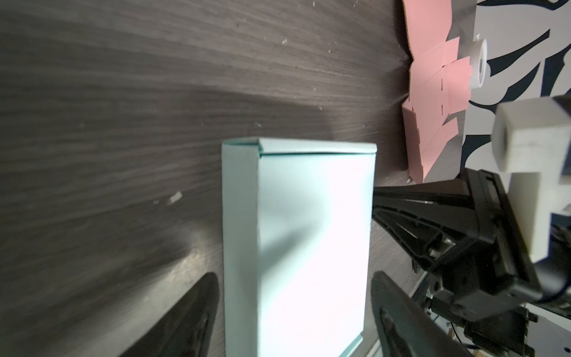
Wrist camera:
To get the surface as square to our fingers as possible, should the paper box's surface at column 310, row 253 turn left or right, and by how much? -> turn it 40° left
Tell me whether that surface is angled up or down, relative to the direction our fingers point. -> up
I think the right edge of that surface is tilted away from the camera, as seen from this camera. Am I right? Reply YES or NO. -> YES
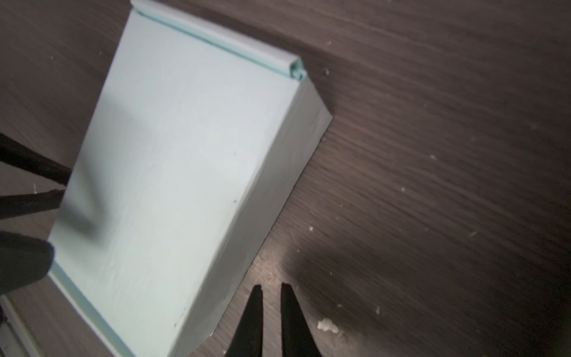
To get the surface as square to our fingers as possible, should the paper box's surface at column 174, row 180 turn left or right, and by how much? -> turn it 21° right
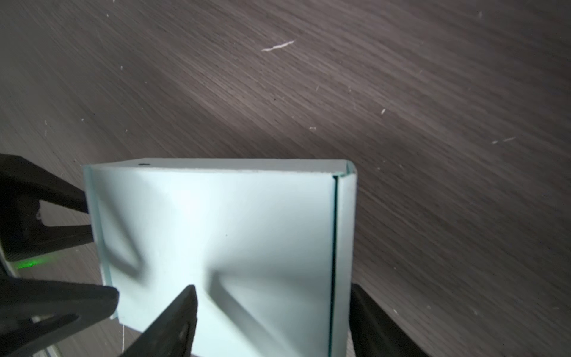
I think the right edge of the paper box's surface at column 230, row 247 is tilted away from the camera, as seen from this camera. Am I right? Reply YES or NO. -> NO
